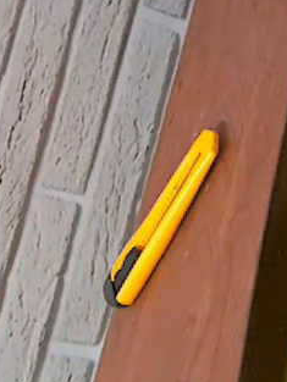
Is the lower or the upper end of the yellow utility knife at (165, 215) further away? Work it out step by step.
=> Ends: upper (217, 131); lower (111, 303)
Axis, lower to upper (right, down, forward): x=0.46, y=-0.74, z=-0.49
Result: Lower.
